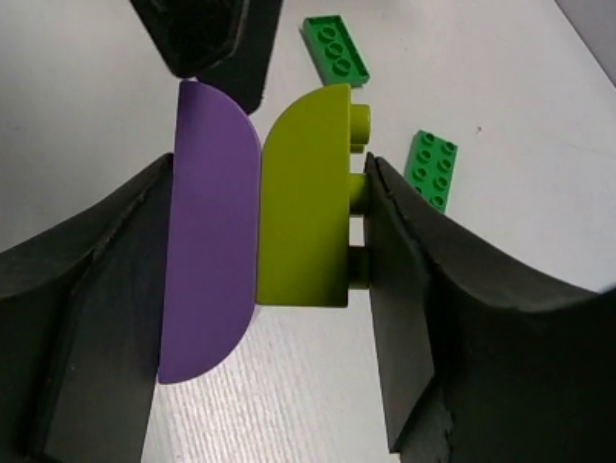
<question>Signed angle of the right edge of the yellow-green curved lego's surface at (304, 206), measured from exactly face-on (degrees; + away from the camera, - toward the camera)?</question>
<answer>0</answer>
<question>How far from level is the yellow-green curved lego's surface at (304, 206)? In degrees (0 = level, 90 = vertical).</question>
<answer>28°</answer>
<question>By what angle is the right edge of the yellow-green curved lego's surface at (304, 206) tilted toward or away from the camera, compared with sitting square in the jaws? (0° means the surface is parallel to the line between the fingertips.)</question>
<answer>0°</answer>
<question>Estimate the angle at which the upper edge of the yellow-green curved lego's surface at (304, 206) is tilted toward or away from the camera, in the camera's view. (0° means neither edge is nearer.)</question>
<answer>away by 3°</answer>
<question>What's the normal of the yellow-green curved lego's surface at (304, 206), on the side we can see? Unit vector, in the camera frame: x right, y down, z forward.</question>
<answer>x=0.01, y=-0.01, z=-1.00</answer>
